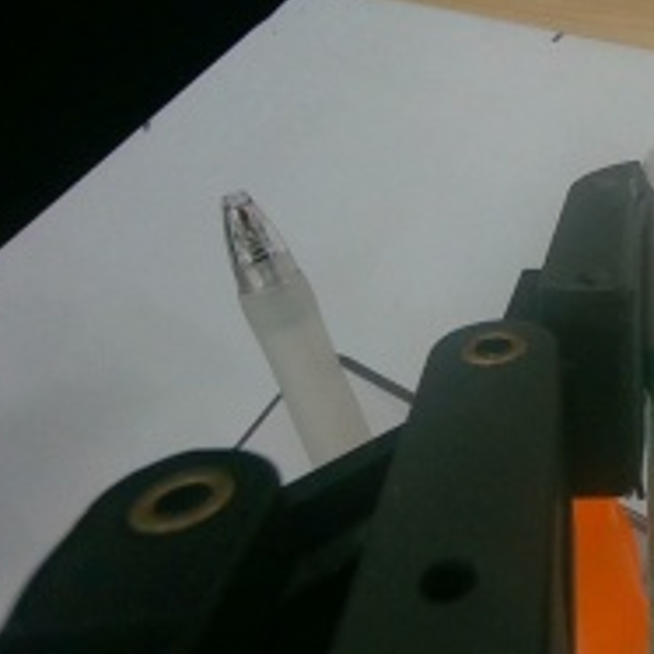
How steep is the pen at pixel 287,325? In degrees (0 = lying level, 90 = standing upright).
58°
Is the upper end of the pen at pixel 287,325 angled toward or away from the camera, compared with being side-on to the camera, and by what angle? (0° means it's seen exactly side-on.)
toward the camera by 17°
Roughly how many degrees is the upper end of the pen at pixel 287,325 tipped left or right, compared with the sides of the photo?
left by 24°
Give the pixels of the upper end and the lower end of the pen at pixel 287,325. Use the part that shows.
230,193 and 343,453
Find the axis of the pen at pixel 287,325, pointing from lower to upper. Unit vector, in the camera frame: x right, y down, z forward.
(-0.36, -0.89, -0.30)
